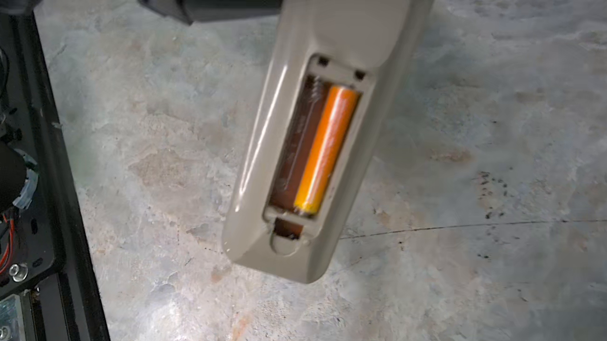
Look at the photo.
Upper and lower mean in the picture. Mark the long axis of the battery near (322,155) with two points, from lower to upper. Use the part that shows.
(303,215) and (345,86)
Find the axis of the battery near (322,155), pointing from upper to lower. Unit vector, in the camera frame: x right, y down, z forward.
[-0.29, 0.95, 0.08]
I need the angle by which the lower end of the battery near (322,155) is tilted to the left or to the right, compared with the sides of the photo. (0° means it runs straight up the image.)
18° to the left
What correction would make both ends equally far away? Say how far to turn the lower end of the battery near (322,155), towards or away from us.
turn it 2° towards us
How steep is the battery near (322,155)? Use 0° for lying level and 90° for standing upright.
35°
